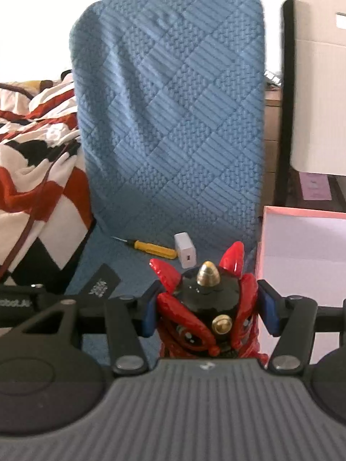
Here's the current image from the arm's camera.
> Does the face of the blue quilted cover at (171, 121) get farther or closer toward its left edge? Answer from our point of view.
farther
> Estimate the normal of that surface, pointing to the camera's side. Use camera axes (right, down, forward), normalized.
(-0.31, 0.50, -0.81)
